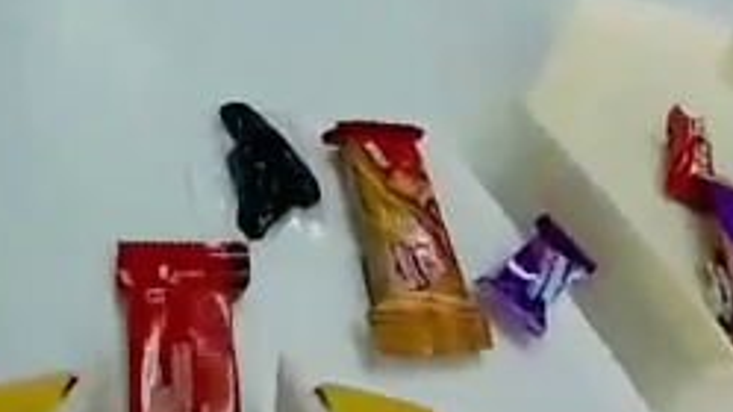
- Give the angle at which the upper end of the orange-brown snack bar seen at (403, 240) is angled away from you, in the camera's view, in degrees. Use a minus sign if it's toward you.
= 34
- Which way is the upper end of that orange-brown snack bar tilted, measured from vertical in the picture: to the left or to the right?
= to the left
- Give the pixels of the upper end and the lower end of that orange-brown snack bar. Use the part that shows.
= (368, 113) and (432, 367)
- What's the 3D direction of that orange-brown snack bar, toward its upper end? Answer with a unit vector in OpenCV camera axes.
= (-0.19, -0.78, 0.59)
